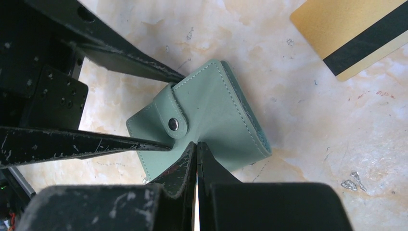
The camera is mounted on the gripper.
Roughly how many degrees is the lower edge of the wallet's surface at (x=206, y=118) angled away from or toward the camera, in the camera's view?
Away from the camera by 6 degrees.
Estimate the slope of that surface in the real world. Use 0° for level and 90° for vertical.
2 degrees.
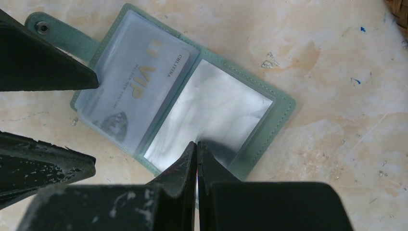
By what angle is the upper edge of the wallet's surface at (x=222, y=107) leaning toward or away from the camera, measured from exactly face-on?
Away from the camera by 3 degrees.
